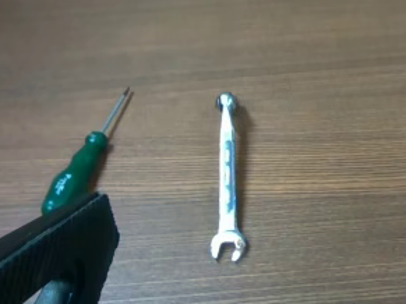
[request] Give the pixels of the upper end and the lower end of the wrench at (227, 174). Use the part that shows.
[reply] (227, 92) and (228, 262)
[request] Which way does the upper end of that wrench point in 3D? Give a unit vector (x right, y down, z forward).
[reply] [0.01, -0.82, 0.57]
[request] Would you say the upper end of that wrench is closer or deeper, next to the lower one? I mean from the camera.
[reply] deeper
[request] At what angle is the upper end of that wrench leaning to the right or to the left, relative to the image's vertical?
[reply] 0 deg
